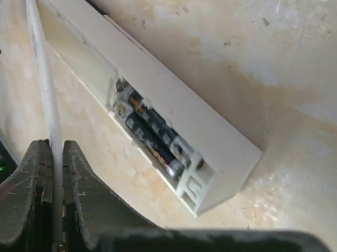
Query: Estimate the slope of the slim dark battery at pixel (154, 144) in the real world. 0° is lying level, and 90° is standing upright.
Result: 1 deg
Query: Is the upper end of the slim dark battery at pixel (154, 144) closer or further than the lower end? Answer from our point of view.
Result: Further
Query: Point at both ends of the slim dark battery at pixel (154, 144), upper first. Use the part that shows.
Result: (128, 115) and (181, 175)
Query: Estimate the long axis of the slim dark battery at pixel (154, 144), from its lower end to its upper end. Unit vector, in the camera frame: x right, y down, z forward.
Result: x=-0.62, y=-0.67, z=0.40
